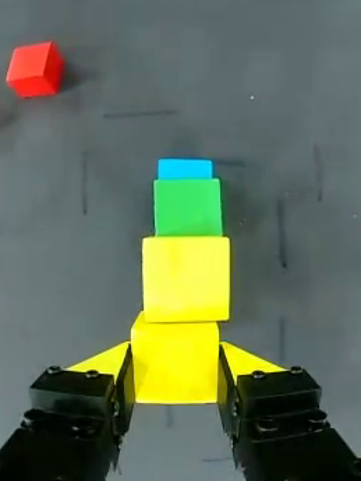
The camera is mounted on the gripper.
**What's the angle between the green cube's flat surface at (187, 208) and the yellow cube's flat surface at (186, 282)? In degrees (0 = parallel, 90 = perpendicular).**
1°

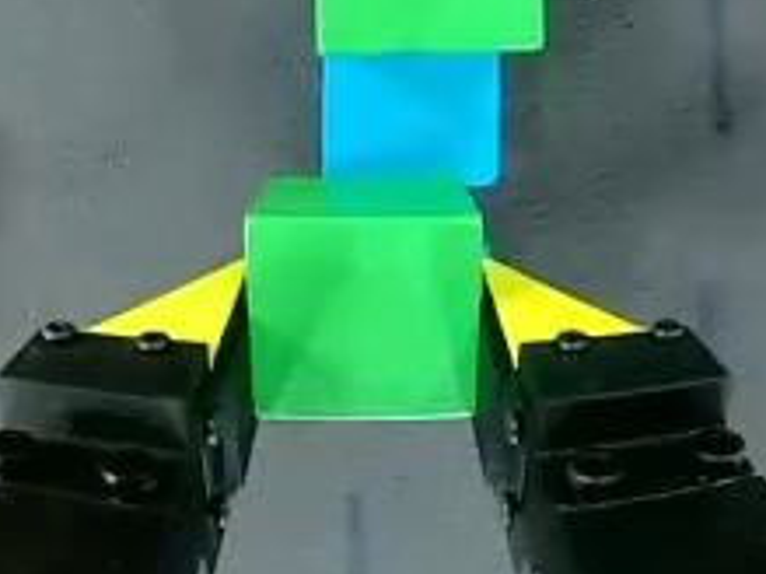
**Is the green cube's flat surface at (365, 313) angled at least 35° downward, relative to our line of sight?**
no

